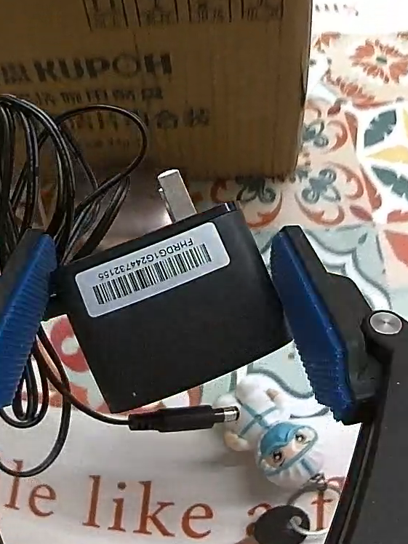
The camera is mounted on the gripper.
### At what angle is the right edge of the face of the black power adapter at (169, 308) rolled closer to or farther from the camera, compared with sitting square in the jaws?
farther by 1 degree

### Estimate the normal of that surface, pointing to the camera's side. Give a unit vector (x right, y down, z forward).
(0.10, -0.21, -0.97)

